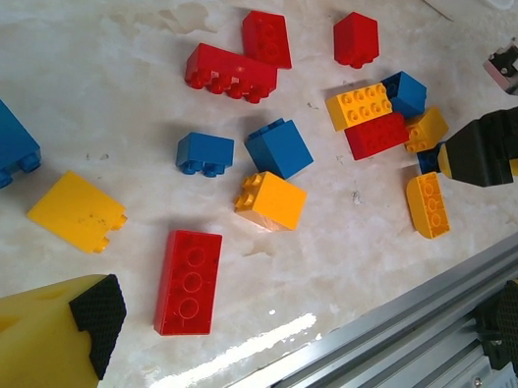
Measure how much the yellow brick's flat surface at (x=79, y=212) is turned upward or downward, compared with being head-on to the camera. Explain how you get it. Normal (right, down, forward): (0.44, -0.10, -0.89)
Result: upward by 3 degrees
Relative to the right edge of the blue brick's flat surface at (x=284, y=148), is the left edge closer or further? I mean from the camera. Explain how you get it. Normal (right, down, forward): (0.44, -0.10, -0.89)
Result: closer
